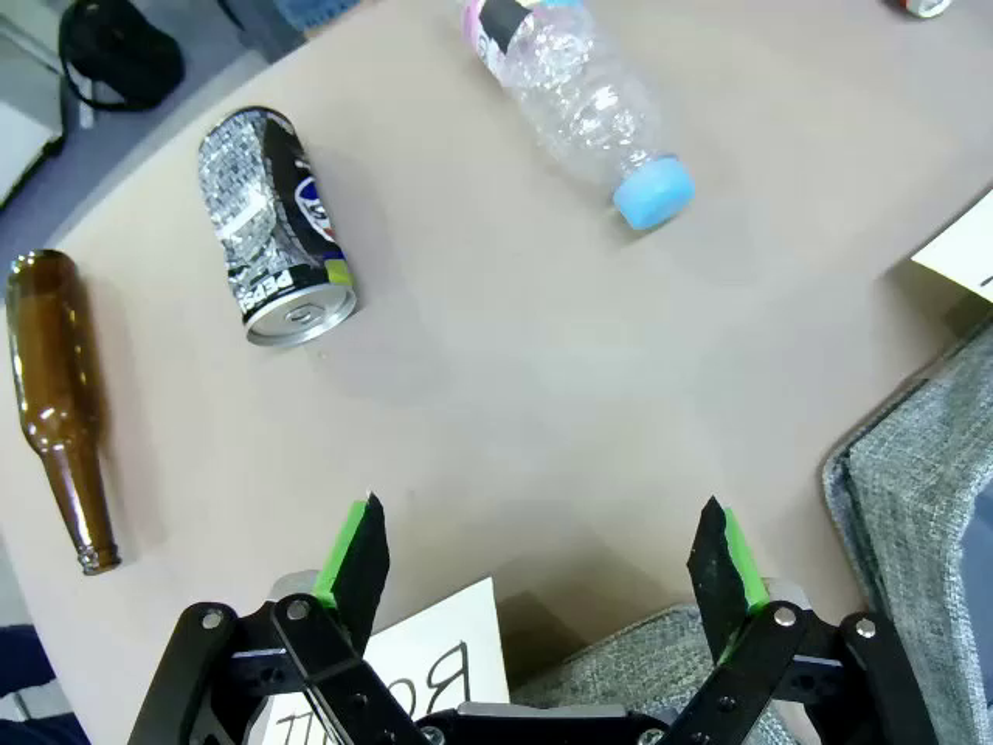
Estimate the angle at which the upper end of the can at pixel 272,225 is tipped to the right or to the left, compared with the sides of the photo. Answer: To the left by 18 deg
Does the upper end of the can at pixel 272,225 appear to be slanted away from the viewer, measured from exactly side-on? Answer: Yes
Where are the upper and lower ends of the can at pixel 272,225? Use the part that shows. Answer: 237,111 and 312,337
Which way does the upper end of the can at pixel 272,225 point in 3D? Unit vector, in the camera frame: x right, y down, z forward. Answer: [-0.42, -0.89, 0.16]
